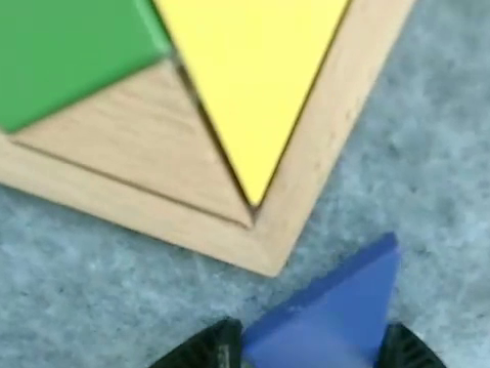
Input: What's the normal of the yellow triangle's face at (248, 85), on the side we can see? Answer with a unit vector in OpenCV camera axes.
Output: (-0.03, 0.36, -0.93)
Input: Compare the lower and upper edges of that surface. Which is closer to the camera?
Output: upper
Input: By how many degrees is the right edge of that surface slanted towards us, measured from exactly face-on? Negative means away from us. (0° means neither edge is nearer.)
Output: 2
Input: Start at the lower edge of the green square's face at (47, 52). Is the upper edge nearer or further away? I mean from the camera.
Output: nearer
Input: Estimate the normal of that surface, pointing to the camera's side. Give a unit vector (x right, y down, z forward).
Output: (-0.07, 0.38, -0.92)
